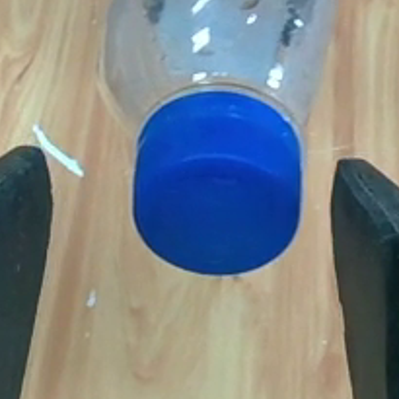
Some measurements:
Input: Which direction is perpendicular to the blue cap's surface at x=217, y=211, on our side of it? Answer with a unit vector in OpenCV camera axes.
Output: [-0.06, 0.62, -0.79]
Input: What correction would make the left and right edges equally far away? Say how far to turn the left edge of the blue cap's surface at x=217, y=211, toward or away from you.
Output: turn it 3° toward me
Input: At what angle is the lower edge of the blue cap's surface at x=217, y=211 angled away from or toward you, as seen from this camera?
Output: 39° away
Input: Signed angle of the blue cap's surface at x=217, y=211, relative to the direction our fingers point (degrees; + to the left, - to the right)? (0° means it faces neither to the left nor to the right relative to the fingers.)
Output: 2
